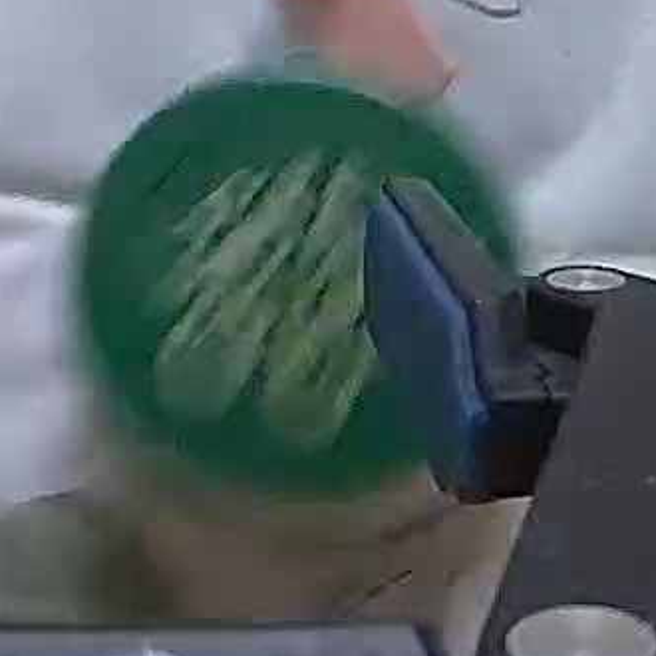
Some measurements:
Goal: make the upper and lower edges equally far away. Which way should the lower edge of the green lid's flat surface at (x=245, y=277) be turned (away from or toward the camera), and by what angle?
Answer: turn it 6 degrees away from the camera
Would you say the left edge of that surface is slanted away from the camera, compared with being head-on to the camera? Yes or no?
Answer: yes
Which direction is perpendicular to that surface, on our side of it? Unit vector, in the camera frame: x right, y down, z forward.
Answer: (-0.09, -0.08, -0.99)
